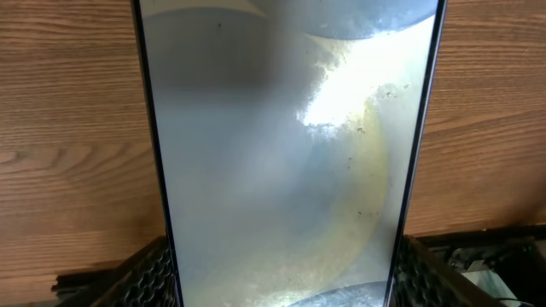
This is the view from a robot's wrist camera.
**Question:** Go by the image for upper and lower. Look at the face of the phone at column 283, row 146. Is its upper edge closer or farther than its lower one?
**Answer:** closer

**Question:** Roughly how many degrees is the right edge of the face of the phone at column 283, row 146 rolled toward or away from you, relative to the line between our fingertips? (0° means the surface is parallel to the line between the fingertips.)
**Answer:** 2 deg away

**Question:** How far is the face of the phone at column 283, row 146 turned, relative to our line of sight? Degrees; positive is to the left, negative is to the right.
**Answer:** -4

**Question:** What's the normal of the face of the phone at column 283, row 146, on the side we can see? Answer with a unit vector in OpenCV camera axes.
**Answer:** x=0.02, y=0.30, z=-0.95

